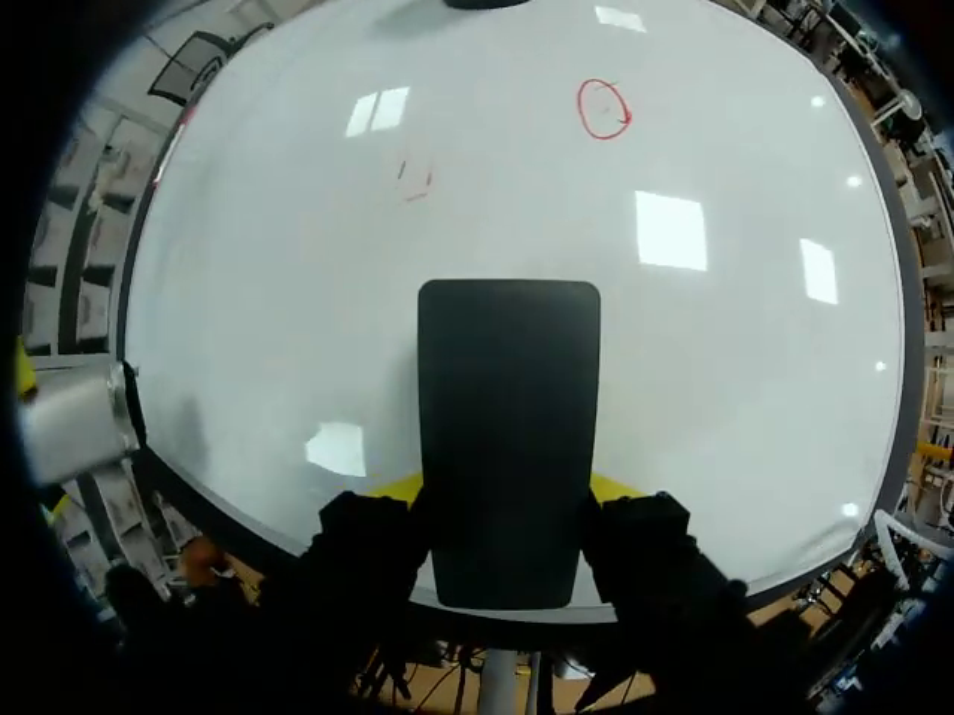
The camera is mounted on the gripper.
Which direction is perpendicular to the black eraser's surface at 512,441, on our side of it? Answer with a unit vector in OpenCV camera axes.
(-0.09, 0.08, -0.99)

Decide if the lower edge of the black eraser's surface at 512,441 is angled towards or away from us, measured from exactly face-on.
Away.

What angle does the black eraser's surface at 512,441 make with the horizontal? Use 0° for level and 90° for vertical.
5°.

